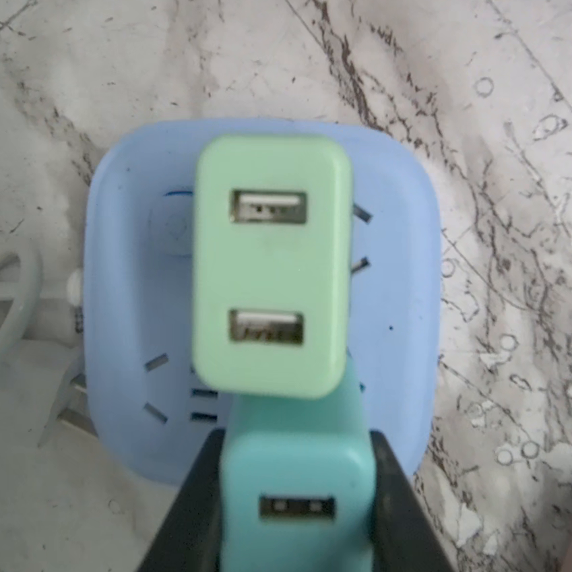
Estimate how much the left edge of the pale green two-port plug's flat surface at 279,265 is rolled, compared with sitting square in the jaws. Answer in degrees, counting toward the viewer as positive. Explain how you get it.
Normal (right, down, forward): (-0.14, 0.24, -0.96)
Line between the fingertips: (1.00, 0.00, 0.00)
Result: -8
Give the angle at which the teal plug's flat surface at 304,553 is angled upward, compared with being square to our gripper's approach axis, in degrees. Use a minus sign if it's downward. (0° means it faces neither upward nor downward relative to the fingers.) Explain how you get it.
Normal (right, down, forward): (-0.05, 0.26, -0.97)
Fingers: (0.00, -0.60, 0.80)
Result: 22
